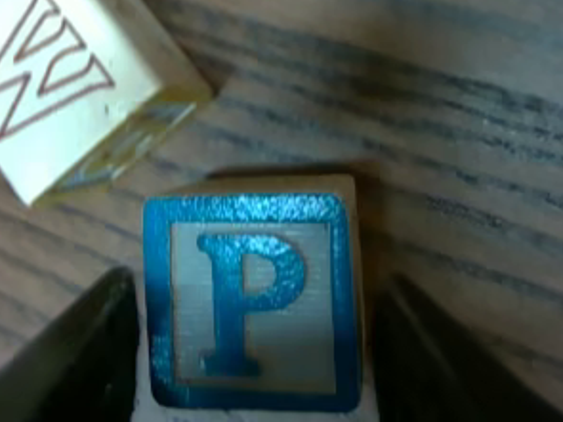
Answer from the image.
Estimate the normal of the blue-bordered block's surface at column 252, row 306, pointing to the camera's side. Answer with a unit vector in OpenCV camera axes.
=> (-0.12, 0.10, -0.99)
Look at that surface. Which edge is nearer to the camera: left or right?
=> Right.
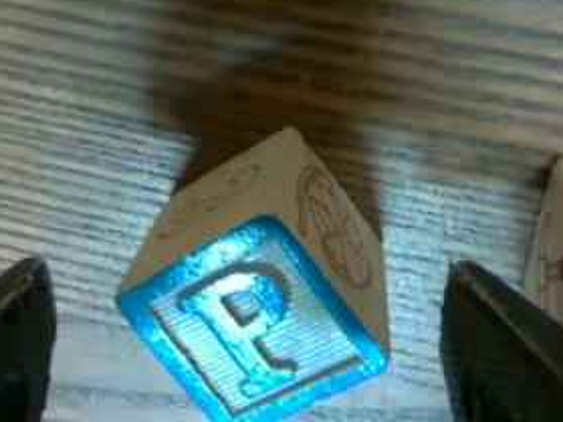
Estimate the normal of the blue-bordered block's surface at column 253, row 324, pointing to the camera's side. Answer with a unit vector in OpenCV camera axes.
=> (-0.05, 0.40, -0.91)
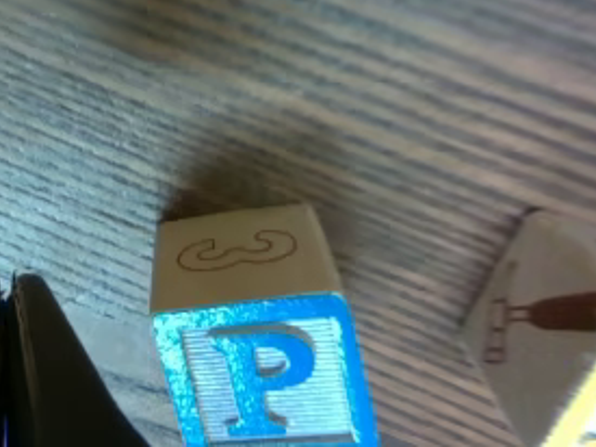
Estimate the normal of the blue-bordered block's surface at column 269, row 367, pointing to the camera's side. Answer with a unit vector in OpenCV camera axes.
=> (0.14, 0.43, -0.89)
